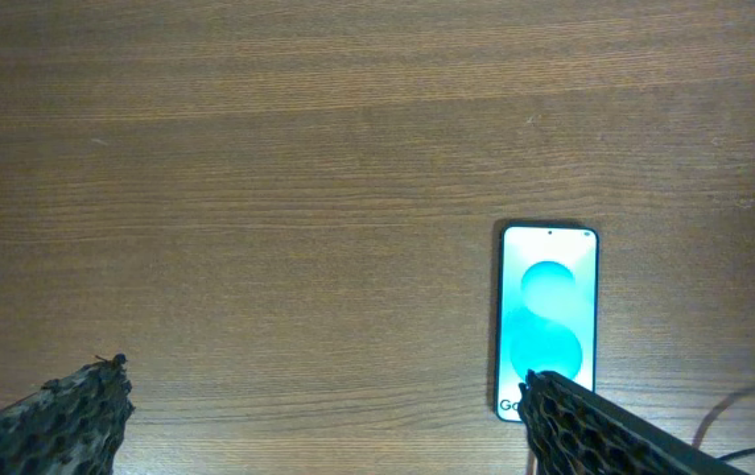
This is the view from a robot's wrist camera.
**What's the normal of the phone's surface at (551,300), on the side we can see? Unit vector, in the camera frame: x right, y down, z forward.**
(-0.01, -0.06, -1.00)

